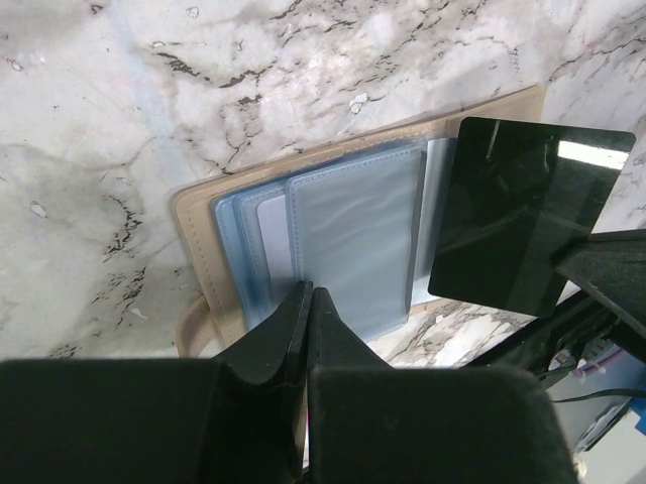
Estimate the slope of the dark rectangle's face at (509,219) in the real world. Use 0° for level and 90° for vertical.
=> 45 degrees
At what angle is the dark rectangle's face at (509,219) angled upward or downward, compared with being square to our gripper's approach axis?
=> 18 degrees up
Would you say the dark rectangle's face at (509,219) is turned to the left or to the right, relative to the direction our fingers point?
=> Left
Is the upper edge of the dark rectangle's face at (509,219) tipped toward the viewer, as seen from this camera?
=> Yes
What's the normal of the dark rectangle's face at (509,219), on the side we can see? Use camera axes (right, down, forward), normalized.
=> (-0.30, 0.50, -0.81)
